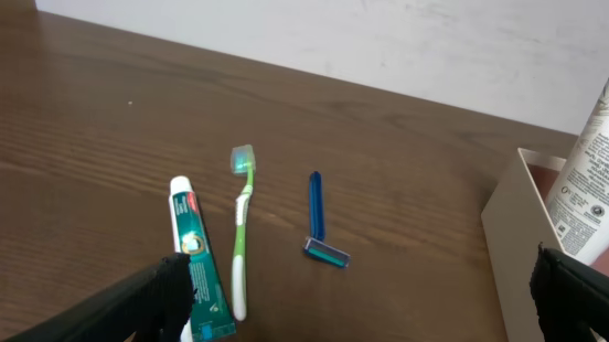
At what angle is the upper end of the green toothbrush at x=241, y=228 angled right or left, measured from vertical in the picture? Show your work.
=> Ends: upper x=247, y=145; lower x=235, y=321
Result: 4 degrees right.
